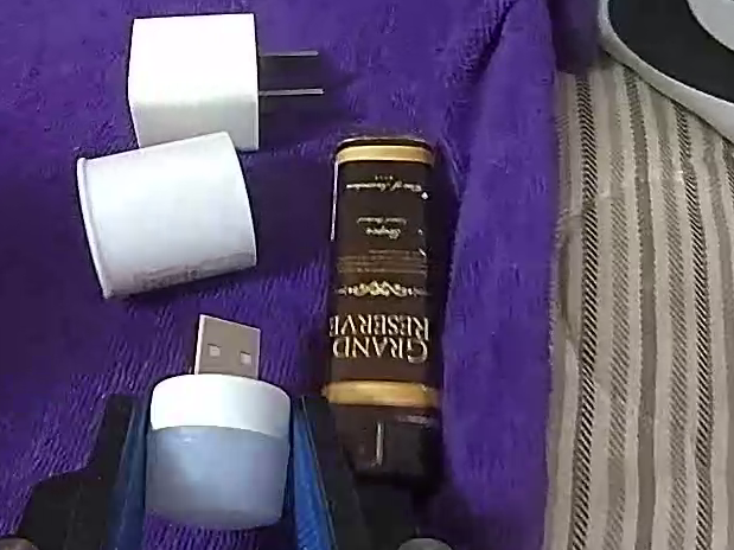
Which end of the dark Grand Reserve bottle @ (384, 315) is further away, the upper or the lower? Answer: Upper.
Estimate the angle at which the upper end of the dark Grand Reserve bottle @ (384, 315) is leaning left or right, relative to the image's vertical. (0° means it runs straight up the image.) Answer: 1 deg right.
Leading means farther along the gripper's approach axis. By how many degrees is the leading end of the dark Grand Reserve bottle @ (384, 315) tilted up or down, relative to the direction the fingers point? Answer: 44 deg up.
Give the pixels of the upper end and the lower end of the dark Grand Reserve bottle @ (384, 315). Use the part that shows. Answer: (383, 137) and (378, 492)
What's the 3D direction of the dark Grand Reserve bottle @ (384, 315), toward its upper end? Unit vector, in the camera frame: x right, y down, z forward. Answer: x=0.01, y=-0.88, z=0.48
